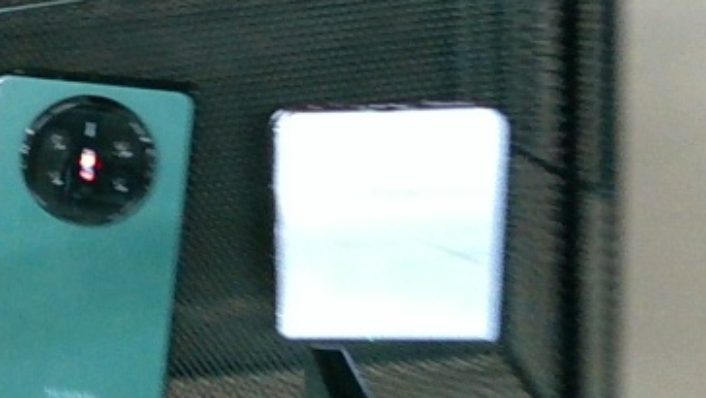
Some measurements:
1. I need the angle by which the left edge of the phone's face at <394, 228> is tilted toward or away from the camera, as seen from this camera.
Toward the camera by 12 degrees.
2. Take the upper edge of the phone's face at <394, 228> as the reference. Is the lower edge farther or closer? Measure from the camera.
Farther.
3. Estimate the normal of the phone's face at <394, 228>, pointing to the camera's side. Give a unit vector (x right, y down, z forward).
[0.15, 0.34, -0.93]
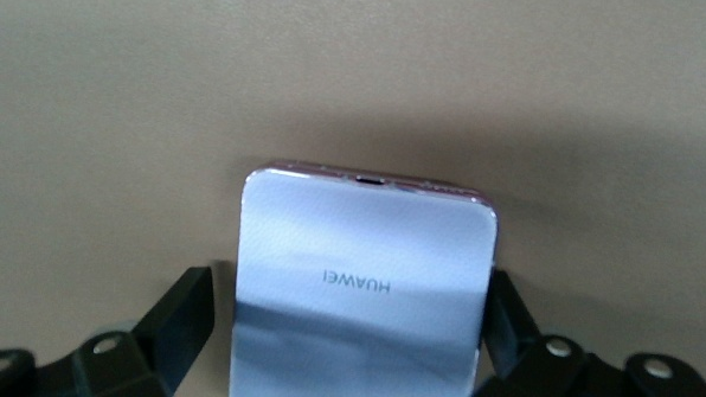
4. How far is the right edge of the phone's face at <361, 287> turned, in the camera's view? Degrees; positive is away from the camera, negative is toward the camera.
-8
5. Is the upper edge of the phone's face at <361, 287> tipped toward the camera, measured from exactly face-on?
Yes.
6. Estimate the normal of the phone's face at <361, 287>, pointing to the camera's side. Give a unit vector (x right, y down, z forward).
[-0.15, 0.27, -0.95]
